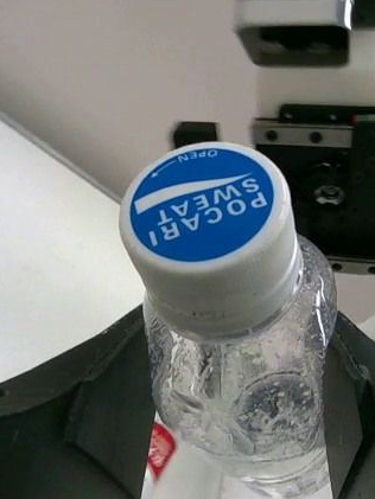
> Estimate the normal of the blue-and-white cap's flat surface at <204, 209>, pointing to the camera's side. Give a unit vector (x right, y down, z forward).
[-0.23, -0.55, -0.81]
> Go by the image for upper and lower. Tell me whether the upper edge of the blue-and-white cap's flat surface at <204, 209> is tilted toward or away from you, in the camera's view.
away from me
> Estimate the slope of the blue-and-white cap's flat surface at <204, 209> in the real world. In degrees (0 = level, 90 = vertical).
48 degrees
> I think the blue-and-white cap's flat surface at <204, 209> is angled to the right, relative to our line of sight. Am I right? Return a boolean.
false
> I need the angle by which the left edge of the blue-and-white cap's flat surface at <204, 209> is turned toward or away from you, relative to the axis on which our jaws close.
5 degrees away from me
